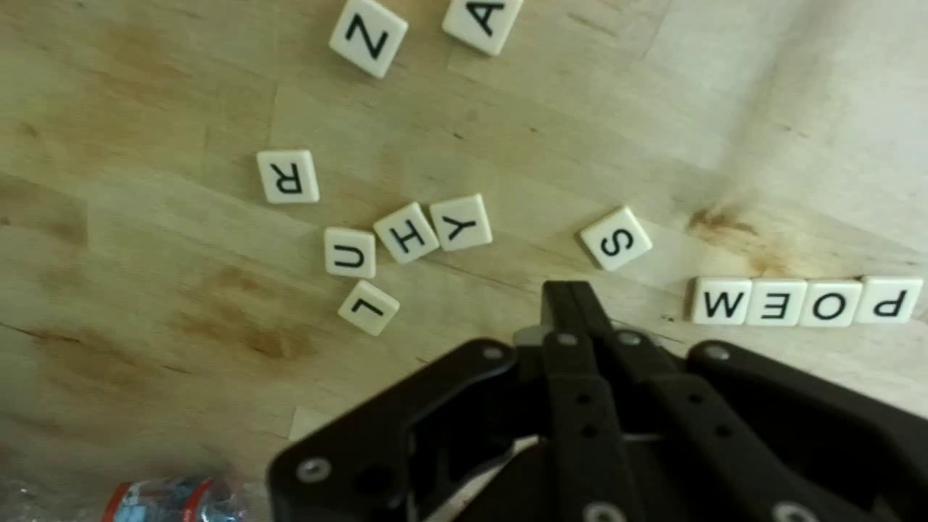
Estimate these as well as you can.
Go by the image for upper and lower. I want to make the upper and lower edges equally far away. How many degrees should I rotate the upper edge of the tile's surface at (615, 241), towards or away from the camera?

Turn it 27 degrees away from the camera.

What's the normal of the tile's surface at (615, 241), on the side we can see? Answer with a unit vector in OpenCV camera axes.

[-0.10, 0.48, -0.87]

